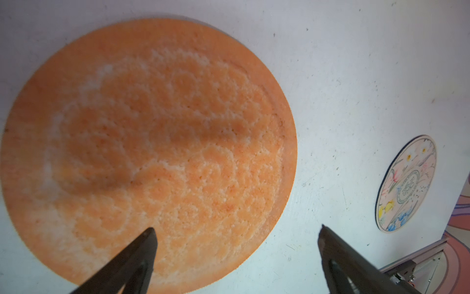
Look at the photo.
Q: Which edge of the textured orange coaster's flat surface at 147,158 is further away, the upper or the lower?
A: lower
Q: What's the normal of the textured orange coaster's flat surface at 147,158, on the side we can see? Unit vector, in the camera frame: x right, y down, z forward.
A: (0.38, 0.26, -0.89)
